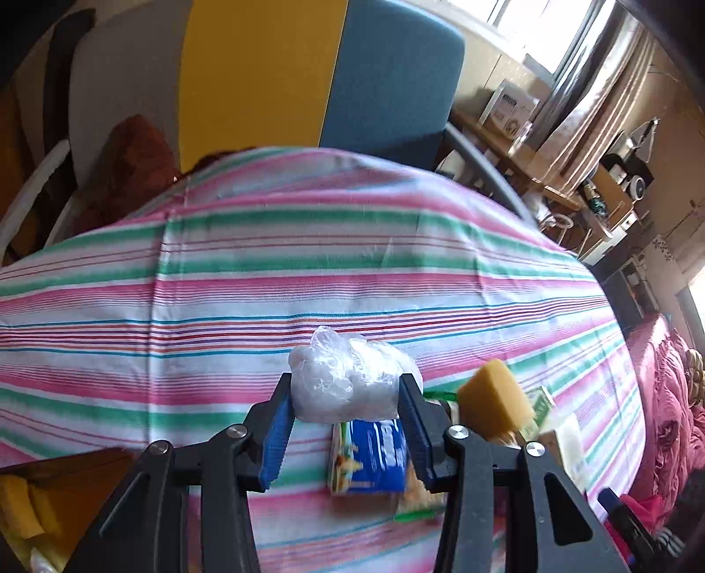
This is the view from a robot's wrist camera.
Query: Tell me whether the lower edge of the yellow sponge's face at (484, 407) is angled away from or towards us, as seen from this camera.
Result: Away from us
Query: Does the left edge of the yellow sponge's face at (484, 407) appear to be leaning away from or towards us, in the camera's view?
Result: Away from us
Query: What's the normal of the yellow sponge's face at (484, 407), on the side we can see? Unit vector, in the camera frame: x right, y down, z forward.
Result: (-0.89, 0.19, -0.42)
